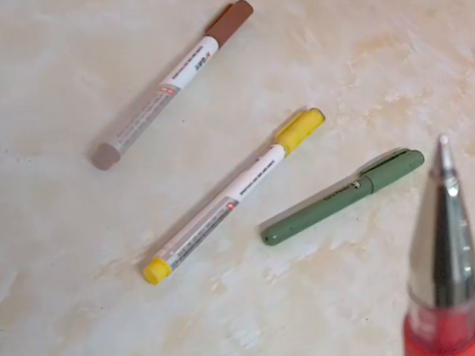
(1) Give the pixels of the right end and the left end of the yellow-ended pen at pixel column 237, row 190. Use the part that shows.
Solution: column 319, row 110 and column 145, row 280
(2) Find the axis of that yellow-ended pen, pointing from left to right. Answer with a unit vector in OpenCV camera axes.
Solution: [0.59, -0.55, 0.59]
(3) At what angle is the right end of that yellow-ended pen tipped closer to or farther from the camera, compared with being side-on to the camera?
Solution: Farther from the camera by 37°.
